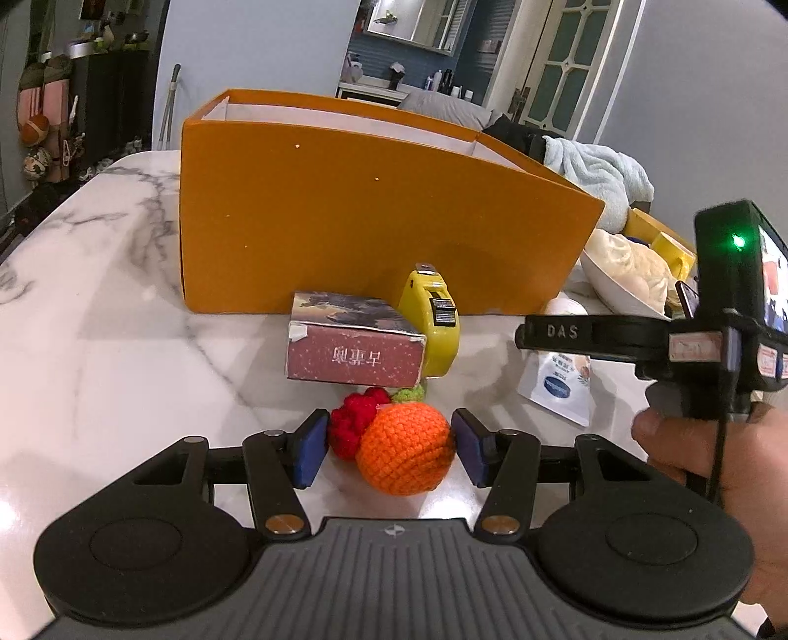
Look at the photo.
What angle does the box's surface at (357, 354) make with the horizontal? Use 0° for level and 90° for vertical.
65 deg.

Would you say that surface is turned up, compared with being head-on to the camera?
No.

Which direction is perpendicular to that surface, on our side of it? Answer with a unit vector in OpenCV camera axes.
(0.16, 0.25, -0.95)

